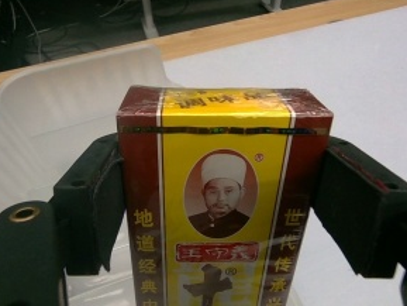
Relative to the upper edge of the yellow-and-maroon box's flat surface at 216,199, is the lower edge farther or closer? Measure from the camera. Farther.
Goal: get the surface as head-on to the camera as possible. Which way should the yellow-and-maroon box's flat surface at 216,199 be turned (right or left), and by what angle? Turn it 6 degrees left.
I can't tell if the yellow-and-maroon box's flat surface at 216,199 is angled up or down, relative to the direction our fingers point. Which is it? Down.
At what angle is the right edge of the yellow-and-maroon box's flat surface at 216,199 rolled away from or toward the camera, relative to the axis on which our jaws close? 1 degree away from the camera.
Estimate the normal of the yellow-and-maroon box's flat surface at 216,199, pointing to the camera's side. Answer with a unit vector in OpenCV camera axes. (0.06, 0.48, -0.88)
